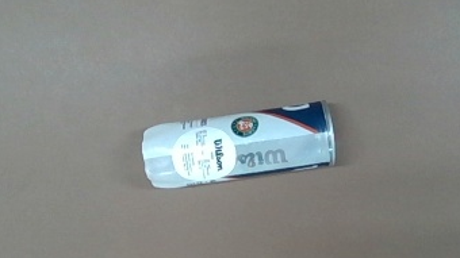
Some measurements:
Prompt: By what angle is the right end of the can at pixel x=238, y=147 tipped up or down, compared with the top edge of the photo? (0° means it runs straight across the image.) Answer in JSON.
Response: {"direction": "up", "degrees": 9}

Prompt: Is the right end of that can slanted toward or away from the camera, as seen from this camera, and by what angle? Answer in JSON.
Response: {"direction": "none", "degrees": 0}

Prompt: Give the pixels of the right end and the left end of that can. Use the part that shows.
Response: x=333, y=131 and x=143, y=162

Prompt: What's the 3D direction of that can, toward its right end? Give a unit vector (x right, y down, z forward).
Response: [0.99, -0.16, -0.02]

